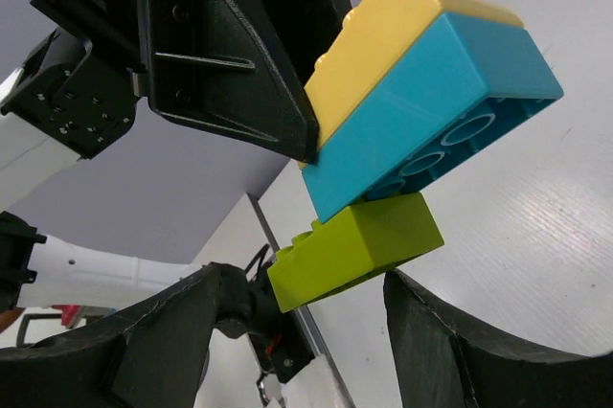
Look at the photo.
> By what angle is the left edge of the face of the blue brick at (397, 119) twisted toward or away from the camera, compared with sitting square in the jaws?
Away from the camera by 54 deg
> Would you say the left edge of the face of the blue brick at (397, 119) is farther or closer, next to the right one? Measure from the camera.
Farther
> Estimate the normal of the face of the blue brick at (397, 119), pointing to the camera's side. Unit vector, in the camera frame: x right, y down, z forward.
[-0.83, 0.15, -0.53]
